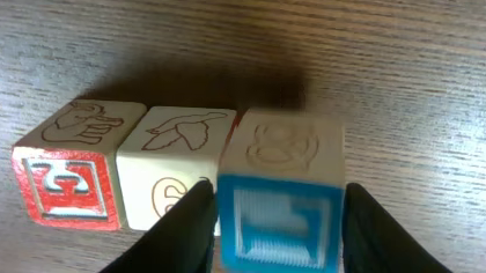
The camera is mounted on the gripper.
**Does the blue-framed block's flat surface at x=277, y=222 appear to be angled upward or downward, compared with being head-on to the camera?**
downward

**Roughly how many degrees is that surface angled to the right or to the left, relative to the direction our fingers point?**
9 deg to the left

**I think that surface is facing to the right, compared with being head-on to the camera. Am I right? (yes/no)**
no

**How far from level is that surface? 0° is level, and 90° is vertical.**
11 deg

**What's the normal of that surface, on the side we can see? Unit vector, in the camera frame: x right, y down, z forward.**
(-0.25, 0.37, -0.89)

